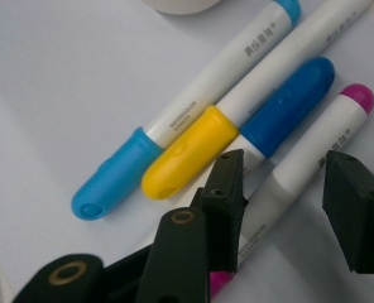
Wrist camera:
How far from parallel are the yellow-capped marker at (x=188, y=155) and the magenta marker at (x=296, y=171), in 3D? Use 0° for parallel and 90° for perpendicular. 5°
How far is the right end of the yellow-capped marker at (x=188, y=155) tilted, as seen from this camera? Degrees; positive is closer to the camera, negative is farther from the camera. 10
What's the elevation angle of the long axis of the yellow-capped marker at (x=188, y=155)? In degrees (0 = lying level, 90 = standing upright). 0°
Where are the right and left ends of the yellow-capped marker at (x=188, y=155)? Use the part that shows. (x=226, y=118) and (x=147, y=196)
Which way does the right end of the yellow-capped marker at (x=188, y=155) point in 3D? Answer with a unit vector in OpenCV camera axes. x=0.69, y=-0.70, z=-0.17
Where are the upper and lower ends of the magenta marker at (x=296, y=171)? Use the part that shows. (x=367, y=87) and (x=227, y=252)
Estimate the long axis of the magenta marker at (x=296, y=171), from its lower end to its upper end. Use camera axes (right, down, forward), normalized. x=0.64, y=-0.76, z=-0.13
